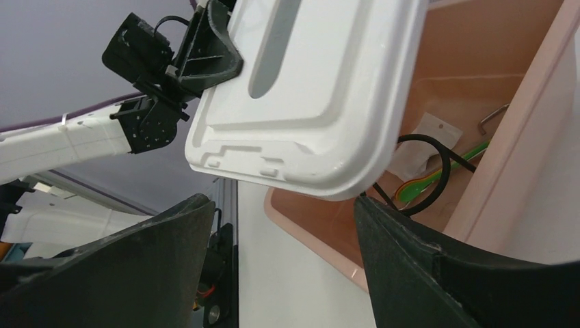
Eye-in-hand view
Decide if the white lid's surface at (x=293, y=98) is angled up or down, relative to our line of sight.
Up

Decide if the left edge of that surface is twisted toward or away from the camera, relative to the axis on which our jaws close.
Away from the camera

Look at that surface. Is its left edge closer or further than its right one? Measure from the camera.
Further

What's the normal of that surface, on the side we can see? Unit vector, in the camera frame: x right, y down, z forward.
x=-0.71, y=-0.29, z=-0.65

